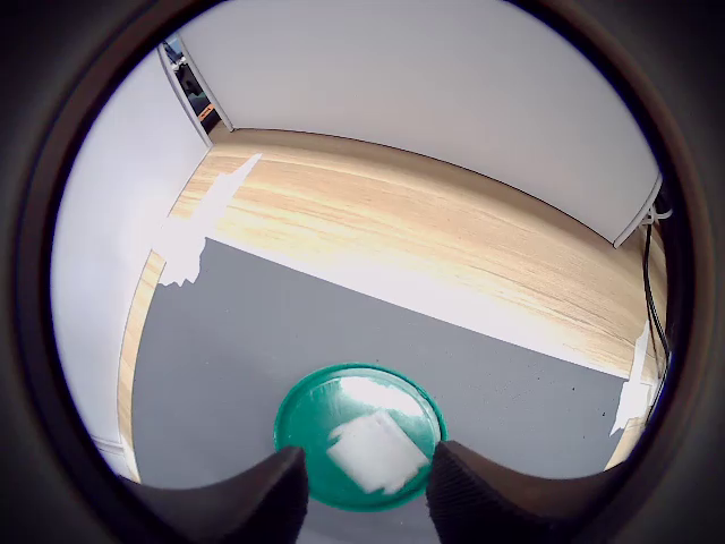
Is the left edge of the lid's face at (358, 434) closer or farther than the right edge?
Farther

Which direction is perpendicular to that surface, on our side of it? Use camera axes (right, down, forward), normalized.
[-0.14, -0.35, -0.93]

